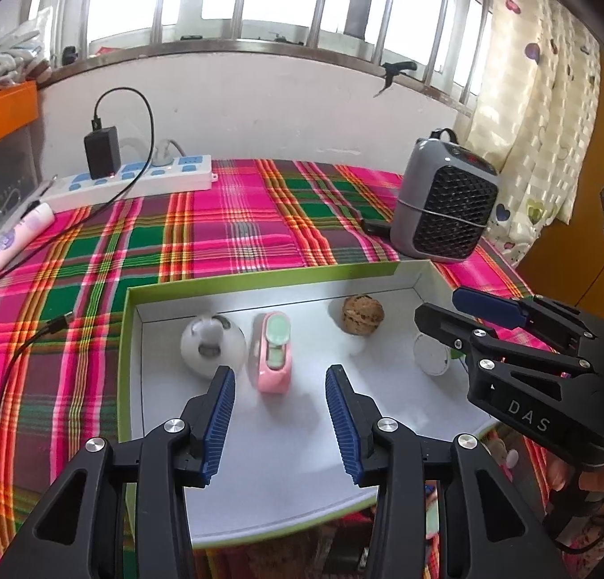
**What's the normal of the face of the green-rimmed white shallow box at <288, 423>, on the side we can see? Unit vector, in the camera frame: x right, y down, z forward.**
x=0.19, y=-0.69, z=-0.70

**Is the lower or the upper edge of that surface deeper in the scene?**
The upper edge

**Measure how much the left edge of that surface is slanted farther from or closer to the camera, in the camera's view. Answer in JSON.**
{"direction": "closer", "degrees": 9}

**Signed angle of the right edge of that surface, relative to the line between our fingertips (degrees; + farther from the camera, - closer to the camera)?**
7

